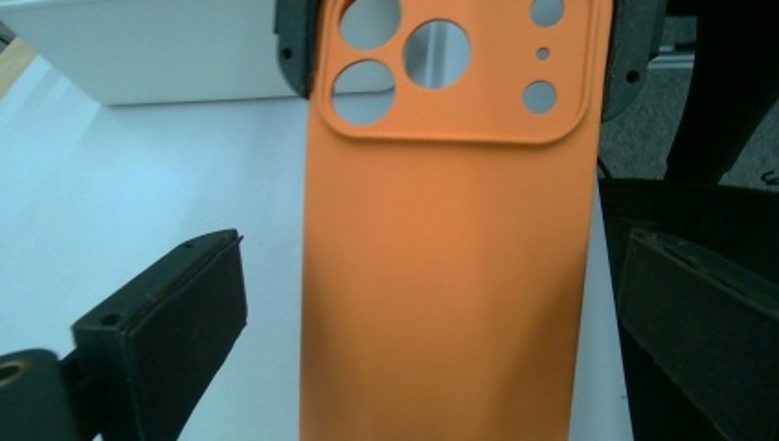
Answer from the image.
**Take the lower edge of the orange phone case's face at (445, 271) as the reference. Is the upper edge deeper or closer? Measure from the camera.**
closer

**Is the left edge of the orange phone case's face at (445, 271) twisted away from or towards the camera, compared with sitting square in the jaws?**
away

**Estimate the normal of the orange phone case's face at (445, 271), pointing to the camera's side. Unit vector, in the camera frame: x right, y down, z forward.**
[-0.18, 0.16, -0.97]

